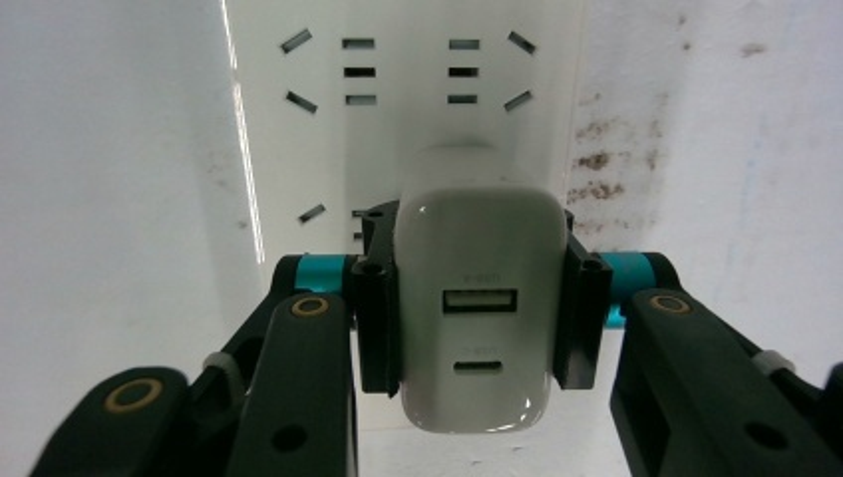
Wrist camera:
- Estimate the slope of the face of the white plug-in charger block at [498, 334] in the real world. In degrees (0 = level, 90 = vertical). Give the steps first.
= Normal (right, down, forward): [0.03, 0.27, -0.96]
Up: [0.10, 0.35, -0.93]
Result: 7°
